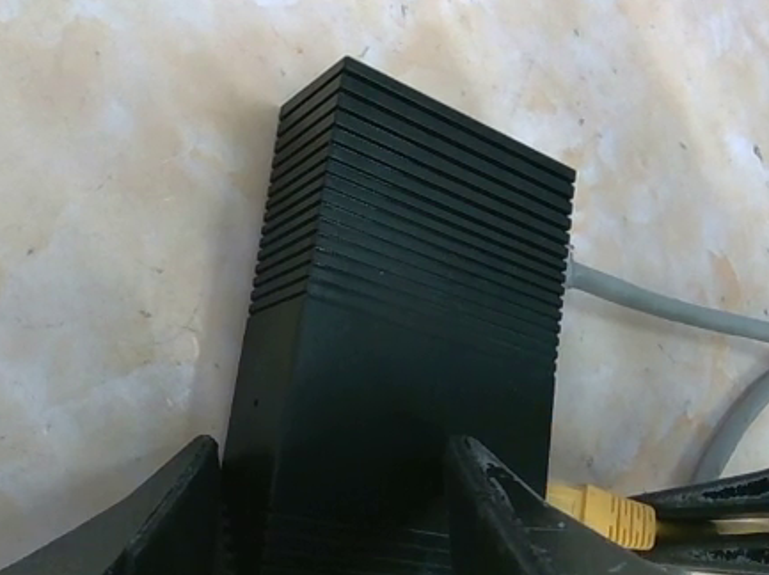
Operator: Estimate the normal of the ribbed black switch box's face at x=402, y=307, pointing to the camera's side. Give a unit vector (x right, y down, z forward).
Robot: [0.53, -0.20, -0.82]
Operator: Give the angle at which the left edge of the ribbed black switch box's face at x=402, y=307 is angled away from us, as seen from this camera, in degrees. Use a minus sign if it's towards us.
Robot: -34
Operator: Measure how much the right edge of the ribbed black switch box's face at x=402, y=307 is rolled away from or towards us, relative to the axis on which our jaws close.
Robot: Away by 28°
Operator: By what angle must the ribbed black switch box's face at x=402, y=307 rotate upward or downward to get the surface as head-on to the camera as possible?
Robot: Turn it down by 12°
